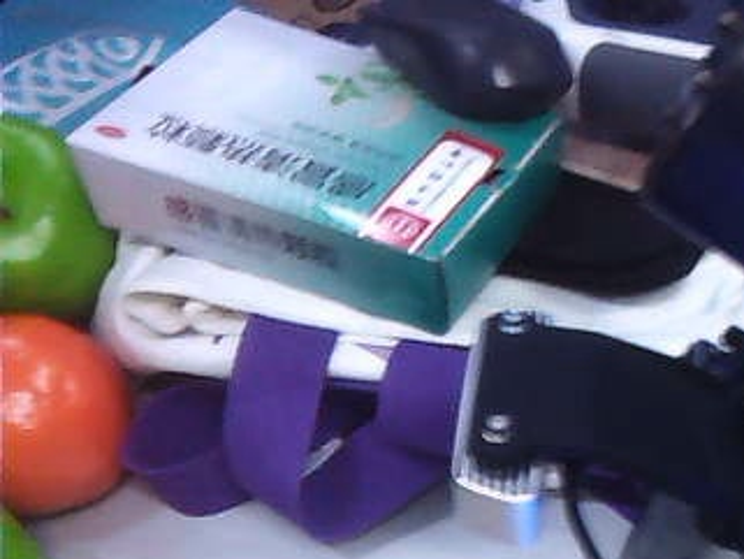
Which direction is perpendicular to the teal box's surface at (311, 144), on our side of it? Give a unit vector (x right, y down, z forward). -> x=-0.13, y=-0.75, z=-0.65
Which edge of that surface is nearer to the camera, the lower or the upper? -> Lower
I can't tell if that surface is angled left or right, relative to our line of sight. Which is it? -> Left
